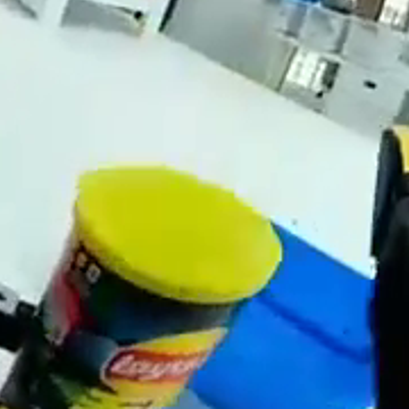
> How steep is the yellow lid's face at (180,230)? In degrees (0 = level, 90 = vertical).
3 deg.
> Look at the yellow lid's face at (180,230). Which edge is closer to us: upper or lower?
Lower.
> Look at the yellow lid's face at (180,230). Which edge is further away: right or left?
Right.
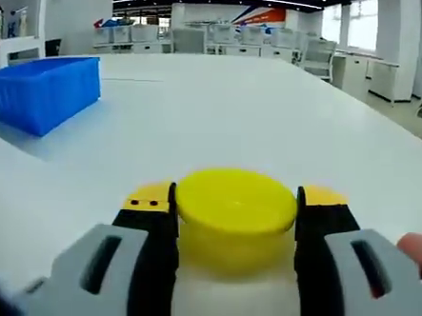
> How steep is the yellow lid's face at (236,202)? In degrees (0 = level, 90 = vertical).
4 deg.
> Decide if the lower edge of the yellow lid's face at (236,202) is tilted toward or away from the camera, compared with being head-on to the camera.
Toward.
